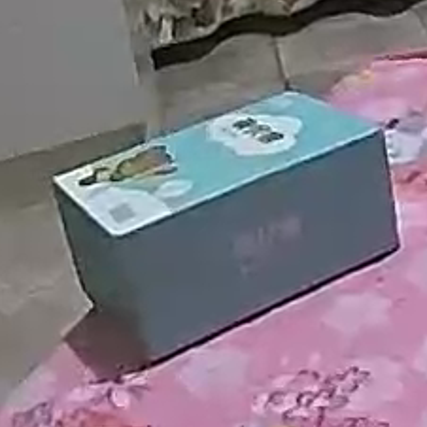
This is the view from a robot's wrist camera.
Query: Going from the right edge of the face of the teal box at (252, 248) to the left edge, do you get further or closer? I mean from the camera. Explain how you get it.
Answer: Normal (right, down, forward): (0.41, 0.21, -0.89)
Result: closer
